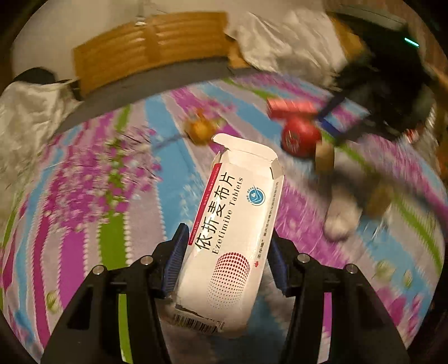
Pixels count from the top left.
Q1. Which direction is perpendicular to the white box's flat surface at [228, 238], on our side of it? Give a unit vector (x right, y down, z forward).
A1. [0.04, -0.48, -0.88]

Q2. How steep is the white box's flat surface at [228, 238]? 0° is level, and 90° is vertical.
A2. 15°

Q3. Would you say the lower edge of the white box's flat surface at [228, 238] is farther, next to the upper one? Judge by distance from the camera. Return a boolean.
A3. False

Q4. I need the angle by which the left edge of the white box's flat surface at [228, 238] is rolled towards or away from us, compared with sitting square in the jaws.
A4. Towards by 2°

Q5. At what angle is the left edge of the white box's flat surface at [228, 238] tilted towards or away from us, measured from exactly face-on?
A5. Towards by 4°

